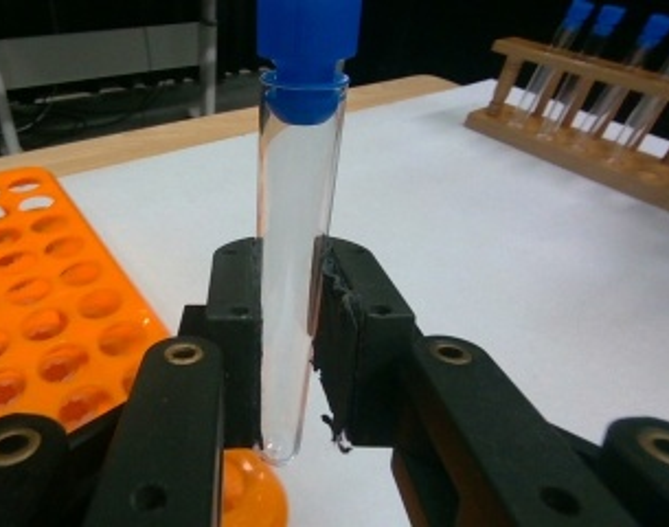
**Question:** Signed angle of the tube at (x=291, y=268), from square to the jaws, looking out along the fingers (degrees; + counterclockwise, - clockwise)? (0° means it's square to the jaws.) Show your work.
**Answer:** Ends: lower (x=279, y=464); upper (x=303, y=72)
Axis, upper to lower (right, down, forward): (-0.10, 0.84, 0.54)
Fingers: (-0.18, -0.30, 0.94)
Result: 0

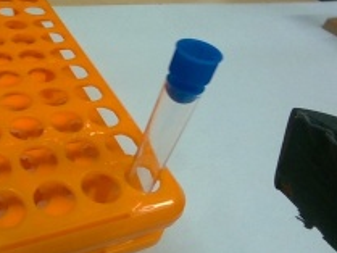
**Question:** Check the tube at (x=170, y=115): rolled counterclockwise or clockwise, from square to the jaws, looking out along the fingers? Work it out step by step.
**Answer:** Ends: lower (x=139, y=187); upper (x=203, y=40)
Axis, upper to lower (right, down, forward): (-0.31, 0.71, 0.64)
Fingers: (-0.25, -0.35, 0.90)
Result: clockwise

